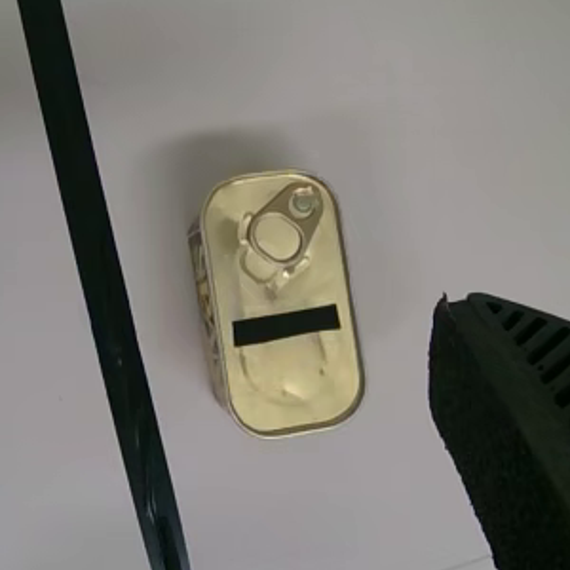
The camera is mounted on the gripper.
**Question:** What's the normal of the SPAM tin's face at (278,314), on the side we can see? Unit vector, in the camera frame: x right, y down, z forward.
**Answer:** [0.25, -0.06, -0.97]

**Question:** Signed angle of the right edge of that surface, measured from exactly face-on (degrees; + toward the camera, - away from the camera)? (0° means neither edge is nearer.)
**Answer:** -14

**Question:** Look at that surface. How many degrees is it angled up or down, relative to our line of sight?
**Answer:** 1 deg up

